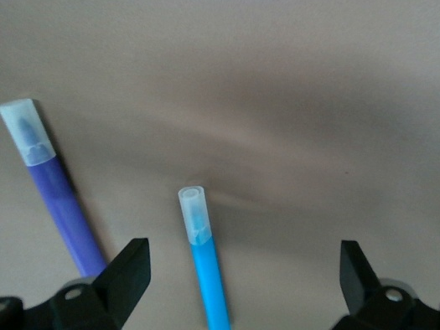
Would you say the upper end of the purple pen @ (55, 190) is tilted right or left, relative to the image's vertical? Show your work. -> Ends: upper (12, 101); lower (96, 275)
Result: left
